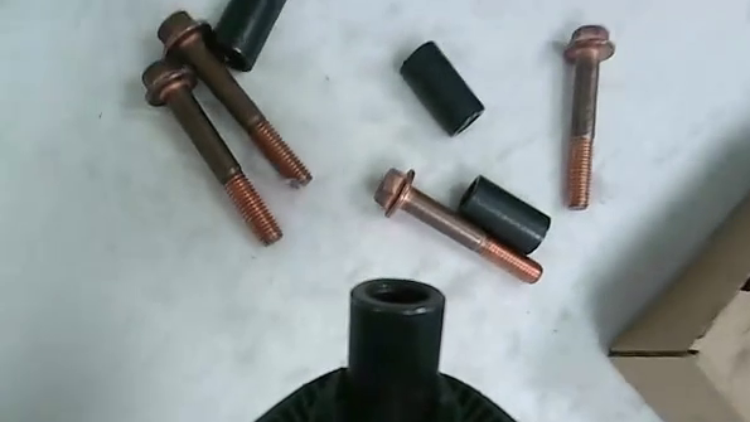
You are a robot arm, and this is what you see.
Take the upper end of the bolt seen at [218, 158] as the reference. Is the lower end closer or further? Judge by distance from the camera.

Closer

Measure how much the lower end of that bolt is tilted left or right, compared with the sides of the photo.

Right by 34°

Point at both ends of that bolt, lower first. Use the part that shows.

[274, 242] and [155, 62]

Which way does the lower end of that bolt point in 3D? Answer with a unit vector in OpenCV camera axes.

x=0.54, y=0.84, z=-0.09

